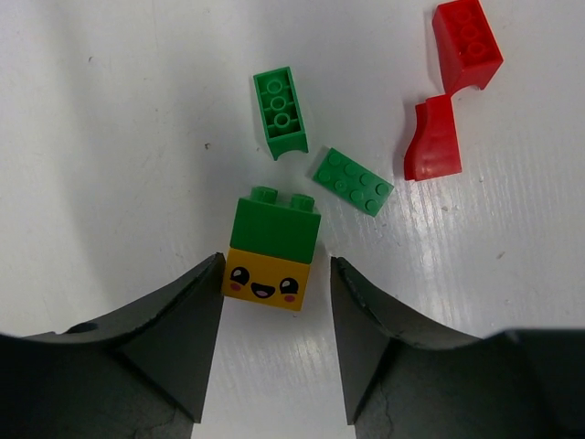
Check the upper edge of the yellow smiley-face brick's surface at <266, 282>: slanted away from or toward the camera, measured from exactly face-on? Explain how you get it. Normal (right, down, forward): x=-0.04, y=0.14, z=-0.99
Result: Toward
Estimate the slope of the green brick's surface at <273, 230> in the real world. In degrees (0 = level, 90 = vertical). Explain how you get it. Normal (right, down, forward): x=-0.05, y=0.10, z=-0.99
Up: x=-0.03, y=0.12, z=-0.99
Result: 2 degrees
